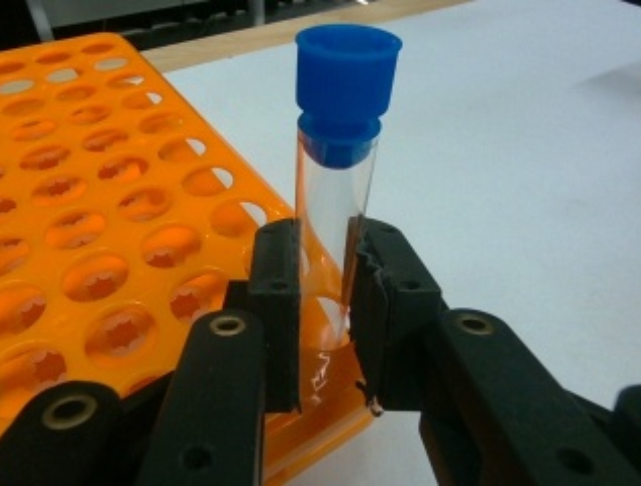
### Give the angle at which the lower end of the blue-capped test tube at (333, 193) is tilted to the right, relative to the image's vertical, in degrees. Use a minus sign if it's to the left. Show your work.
Ends: lower (318, 349); upper (349, 24)
Result: -5

